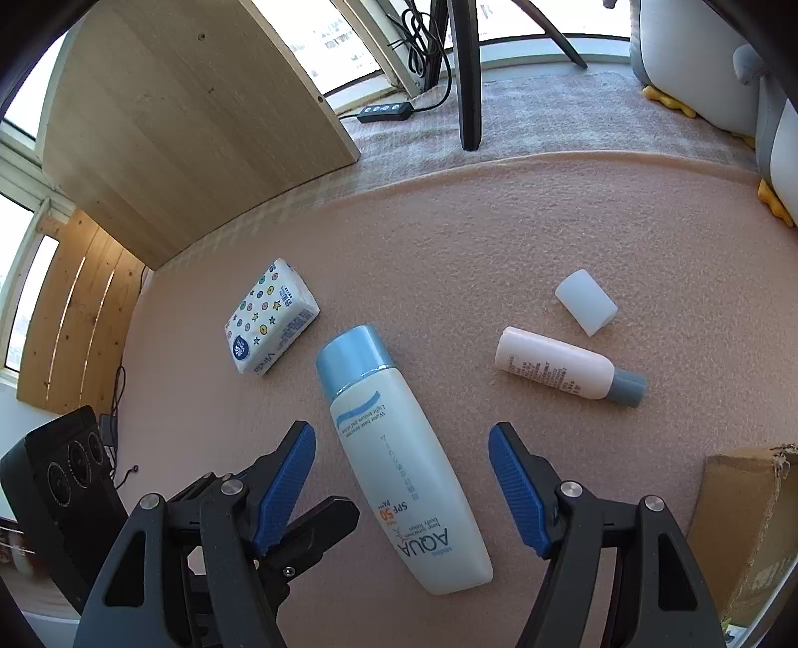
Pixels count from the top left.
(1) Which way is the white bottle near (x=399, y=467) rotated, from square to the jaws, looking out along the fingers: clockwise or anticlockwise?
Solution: Anticlockwise
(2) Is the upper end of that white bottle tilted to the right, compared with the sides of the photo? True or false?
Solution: False
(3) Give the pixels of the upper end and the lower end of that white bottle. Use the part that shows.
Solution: (x=338, y=334) and (x=467, y=593)
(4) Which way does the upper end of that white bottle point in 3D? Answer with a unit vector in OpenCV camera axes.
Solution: [-0.43, -0.78, 0.45]
